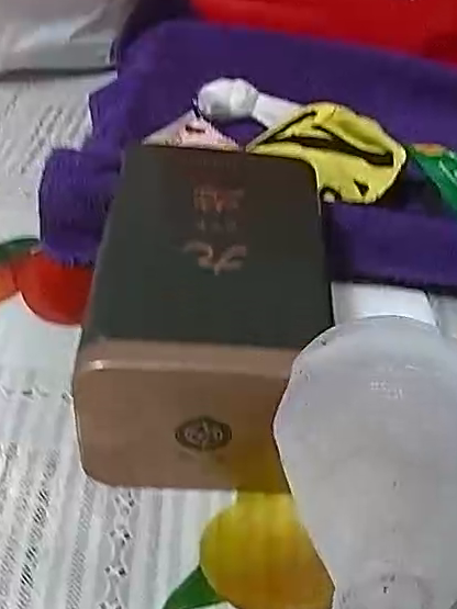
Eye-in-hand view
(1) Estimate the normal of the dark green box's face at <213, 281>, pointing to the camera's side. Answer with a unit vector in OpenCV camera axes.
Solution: (0.10, -0.71, -0.70)
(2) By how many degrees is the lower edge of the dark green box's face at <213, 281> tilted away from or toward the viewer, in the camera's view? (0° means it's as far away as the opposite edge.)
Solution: 47° toward the viewer
